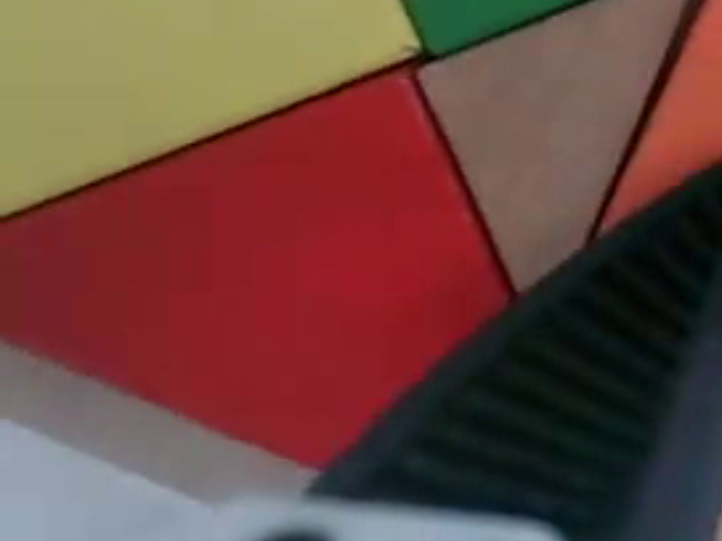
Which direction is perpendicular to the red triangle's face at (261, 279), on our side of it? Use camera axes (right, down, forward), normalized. [-0.37, 0.38, -0.85]
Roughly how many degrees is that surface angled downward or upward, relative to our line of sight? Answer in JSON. {"direction": "down", "degrees": 25}
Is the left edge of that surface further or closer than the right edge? further
